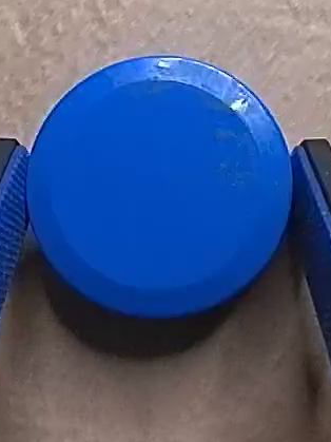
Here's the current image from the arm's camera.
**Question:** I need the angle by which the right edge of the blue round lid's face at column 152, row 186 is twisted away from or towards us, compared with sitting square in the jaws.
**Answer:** Towards by 4 degrees

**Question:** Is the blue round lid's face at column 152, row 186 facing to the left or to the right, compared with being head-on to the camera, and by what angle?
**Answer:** Left by 4 degrees

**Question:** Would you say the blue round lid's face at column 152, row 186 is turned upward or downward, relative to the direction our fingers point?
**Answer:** Up

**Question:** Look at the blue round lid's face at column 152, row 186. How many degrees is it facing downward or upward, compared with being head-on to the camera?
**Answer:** Up by 3 degrees

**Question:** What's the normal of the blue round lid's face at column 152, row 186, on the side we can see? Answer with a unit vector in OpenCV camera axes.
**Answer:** x=-0.06, y=-0.01, z=-1.00

